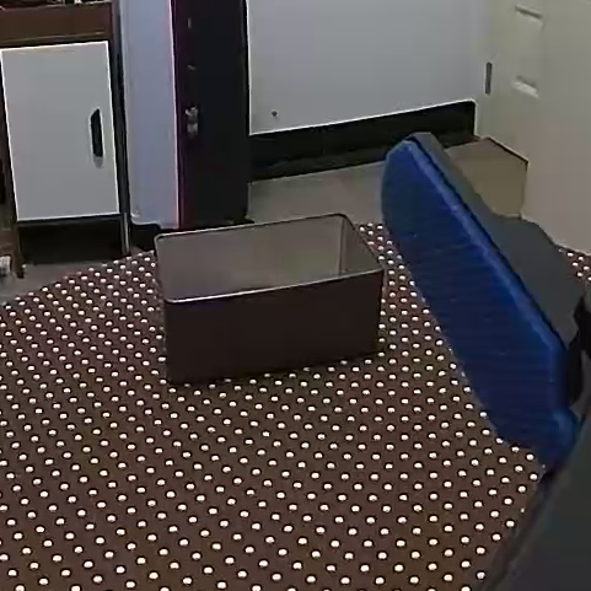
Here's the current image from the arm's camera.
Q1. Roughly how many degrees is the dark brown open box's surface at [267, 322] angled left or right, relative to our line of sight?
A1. right by 15 degrees

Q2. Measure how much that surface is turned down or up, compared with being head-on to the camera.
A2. down by 34 degrees

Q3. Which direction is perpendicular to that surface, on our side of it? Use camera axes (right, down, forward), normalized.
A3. (0.26, 0.51, -0.82)

